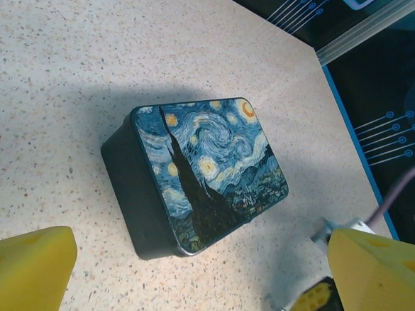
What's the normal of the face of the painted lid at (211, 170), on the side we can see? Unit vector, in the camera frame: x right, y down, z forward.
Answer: [0.63, -0.34, -0.69]
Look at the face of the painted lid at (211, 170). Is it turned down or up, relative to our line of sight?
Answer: Up.
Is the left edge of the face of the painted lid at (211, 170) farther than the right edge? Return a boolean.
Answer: False
